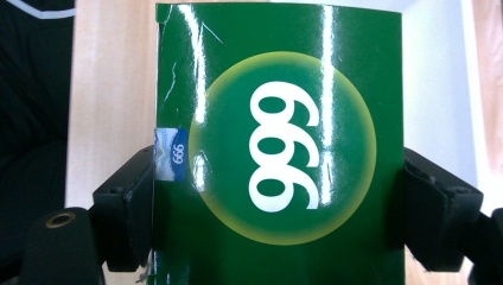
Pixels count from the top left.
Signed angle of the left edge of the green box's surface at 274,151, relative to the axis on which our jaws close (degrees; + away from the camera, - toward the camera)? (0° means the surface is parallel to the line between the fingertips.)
-1
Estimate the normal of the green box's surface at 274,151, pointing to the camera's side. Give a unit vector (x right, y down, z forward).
x=0.03, y=-0.01, z=-1.00
